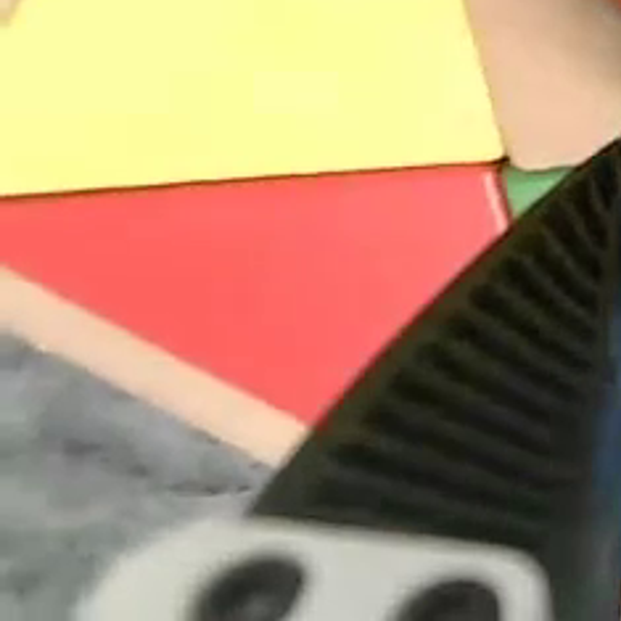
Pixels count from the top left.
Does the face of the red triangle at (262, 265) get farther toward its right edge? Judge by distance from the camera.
No.
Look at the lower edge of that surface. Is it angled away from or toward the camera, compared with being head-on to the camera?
Away.
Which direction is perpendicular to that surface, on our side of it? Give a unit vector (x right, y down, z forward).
[-0.34, 0.69, -0.64]
